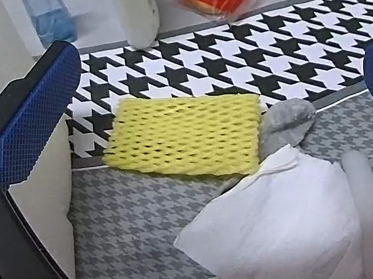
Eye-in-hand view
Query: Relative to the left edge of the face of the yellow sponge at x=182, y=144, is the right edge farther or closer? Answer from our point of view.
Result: Closer
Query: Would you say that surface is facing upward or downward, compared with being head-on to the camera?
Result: Upward
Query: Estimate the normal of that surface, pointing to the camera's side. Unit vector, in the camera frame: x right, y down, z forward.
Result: [-0.33, -0.50, -0.80]
